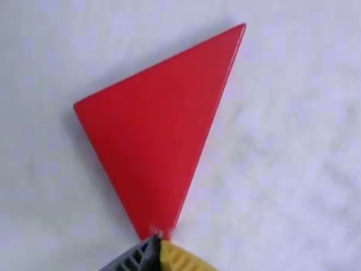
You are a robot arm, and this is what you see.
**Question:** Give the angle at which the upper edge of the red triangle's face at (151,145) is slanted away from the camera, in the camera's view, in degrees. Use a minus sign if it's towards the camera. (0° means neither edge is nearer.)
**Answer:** 0

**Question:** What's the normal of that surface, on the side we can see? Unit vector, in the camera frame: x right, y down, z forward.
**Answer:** x=-0.02, y=-0.04, z=-1.00

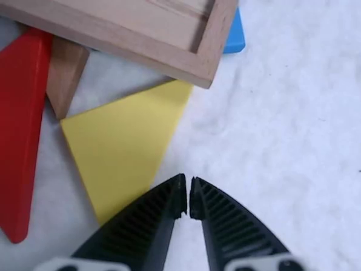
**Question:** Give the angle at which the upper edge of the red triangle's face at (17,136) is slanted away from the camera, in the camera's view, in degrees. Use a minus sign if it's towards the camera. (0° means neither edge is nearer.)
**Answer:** 1

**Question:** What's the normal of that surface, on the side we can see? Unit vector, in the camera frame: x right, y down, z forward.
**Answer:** x=0.08, y=-0.03, z=-1.00

